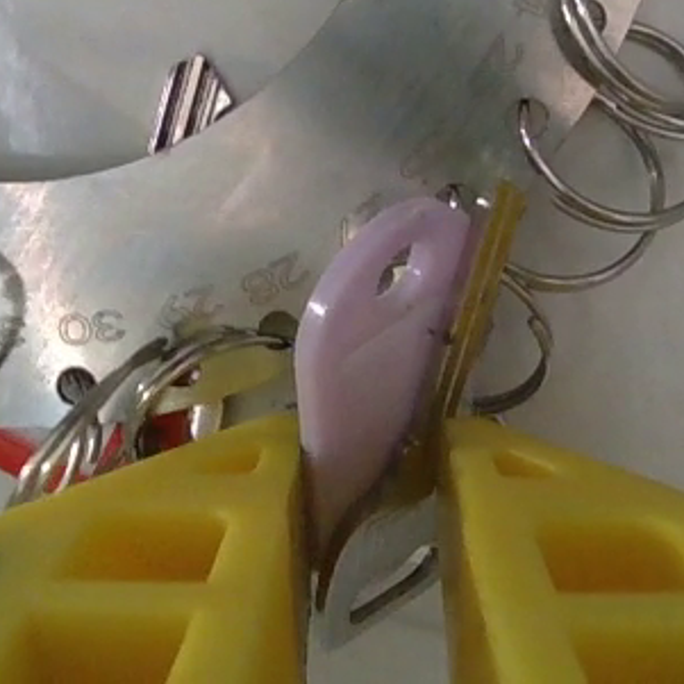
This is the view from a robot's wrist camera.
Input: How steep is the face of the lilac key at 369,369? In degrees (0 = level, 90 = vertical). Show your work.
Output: Normal (right, down, forward): (0.55, 0.37, -0.75)
Up: (-0.06, 0.34, -0.94)
Result: 38°
